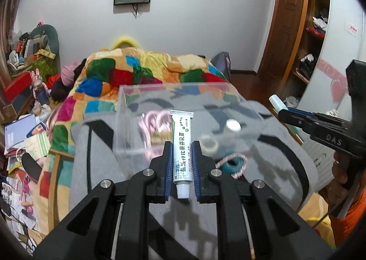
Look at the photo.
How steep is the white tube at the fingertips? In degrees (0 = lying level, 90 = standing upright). 15°.
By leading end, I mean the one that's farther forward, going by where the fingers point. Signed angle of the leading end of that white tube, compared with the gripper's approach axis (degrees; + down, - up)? -39
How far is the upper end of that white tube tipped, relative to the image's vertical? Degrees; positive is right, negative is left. -2
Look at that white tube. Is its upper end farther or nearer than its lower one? Farther.
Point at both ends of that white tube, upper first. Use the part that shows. (181, 109) and (183, 198)
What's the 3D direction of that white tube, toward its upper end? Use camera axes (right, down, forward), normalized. (-0.03, -0.88, 0.47)
